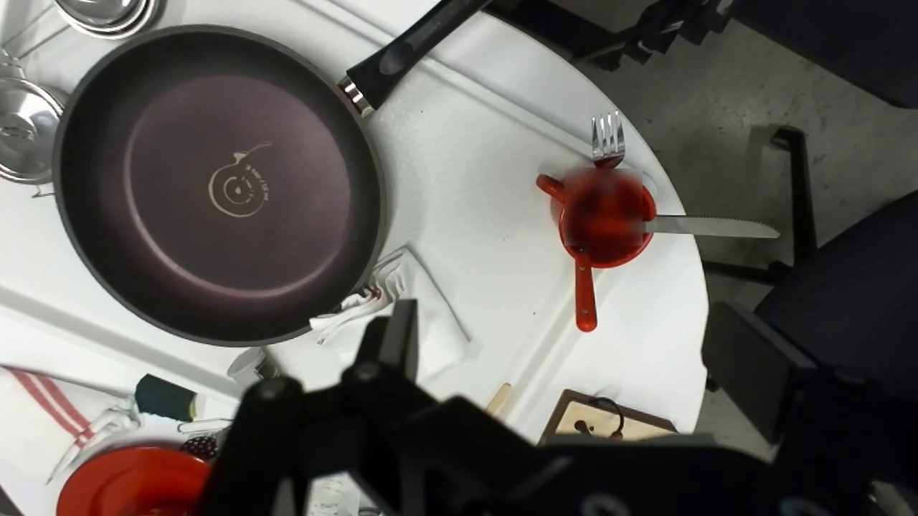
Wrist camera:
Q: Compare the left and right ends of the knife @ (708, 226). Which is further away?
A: Left.
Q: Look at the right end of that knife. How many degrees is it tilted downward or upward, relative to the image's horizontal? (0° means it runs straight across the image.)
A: 3° down.
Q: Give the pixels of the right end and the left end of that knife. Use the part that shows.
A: (780, 230) and (643, 222)
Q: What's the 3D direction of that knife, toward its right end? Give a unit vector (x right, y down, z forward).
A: x=0.67, y=0.10, z=-0.74
